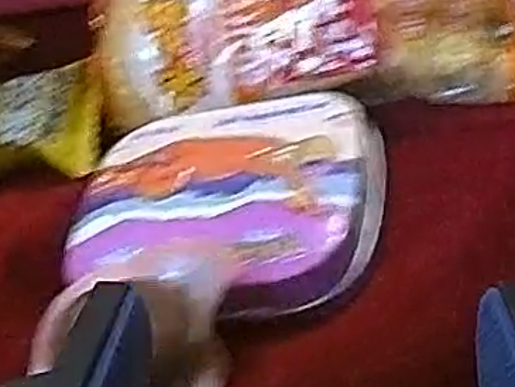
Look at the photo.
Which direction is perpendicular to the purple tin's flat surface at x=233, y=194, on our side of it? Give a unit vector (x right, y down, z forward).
x=-0.34, y=-0.67, z=-0.66

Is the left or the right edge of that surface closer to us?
right

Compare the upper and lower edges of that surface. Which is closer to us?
lower

